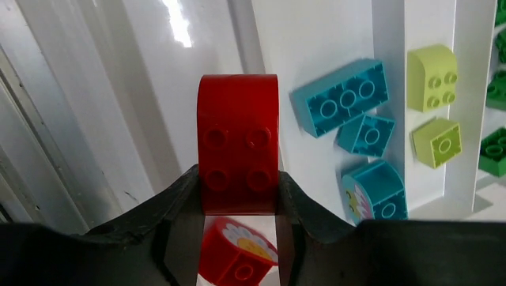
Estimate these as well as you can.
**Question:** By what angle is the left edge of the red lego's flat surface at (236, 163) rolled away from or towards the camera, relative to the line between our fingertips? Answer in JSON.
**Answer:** {"direction": "none", "degrees": 0}

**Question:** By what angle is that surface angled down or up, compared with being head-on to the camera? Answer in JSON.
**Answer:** {"direction": "down", "degrees": 18}

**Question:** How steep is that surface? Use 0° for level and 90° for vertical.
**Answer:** 20°

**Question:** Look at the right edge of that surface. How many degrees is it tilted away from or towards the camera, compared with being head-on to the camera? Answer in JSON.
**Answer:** {"direction": "towards", "degrees": 4}

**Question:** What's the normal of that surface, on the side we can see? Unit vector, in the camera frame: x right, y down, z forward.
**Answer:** x=-0.02, y=0.24, z=-0.97

